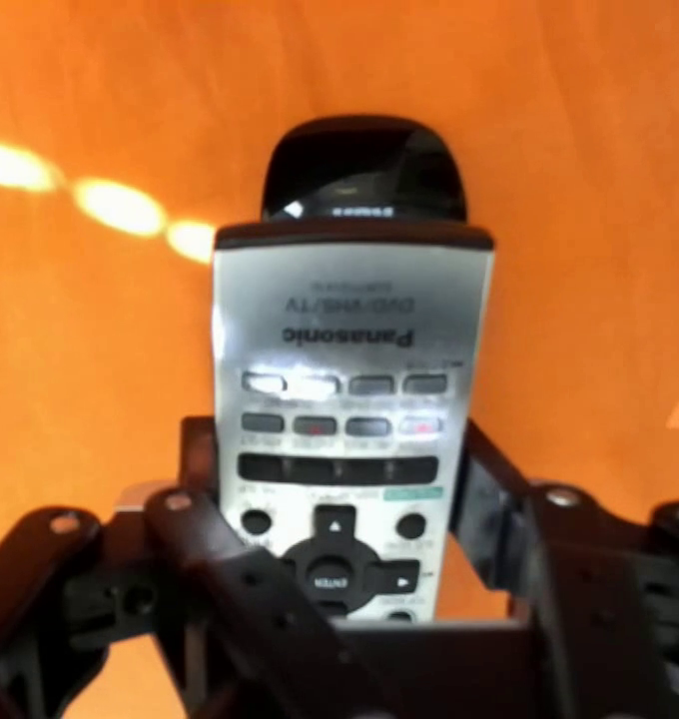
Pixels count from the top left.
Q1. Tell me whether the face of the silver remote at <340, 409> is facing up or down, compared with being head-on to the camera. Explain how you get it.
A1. Normal (right, down, forward): (0.13, 0.41, -0.90)
Result: Down

